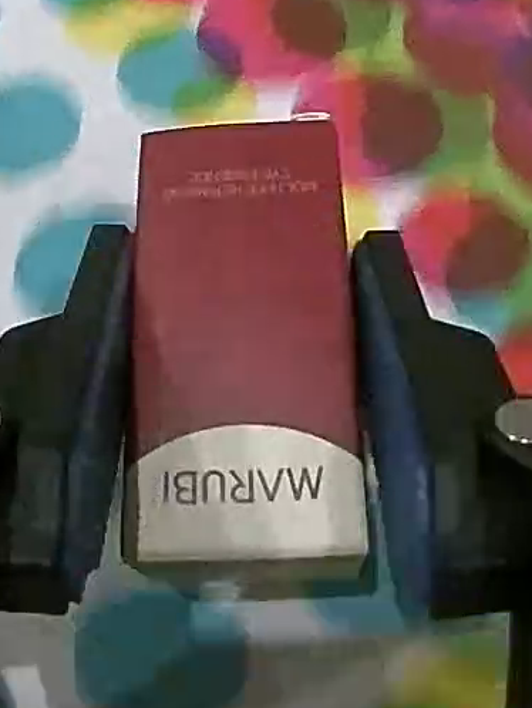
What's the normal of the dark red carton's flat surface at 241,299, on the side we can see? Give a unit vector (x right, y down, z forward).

(0.04, -0.43, -0.90)

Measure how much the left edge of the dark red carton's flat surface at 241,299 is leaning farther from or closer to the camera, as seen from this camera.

1° closer to the camera

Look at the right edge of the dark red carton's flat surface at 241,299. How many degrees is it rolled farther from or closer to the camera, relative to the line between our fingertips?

1° farther from the camera

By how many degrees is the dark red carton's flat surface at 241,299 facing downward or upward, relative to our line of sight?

29° upward

